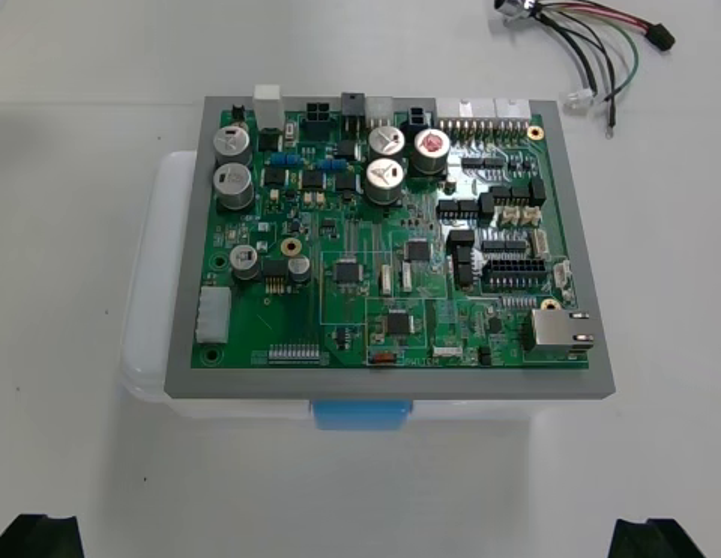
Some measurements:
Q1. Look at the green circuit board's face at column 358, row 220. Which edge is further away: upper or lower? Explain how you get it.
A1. Normal (right, down, forward): x=0.03, y=-0.40, z=-0.92
Result: The upper edge

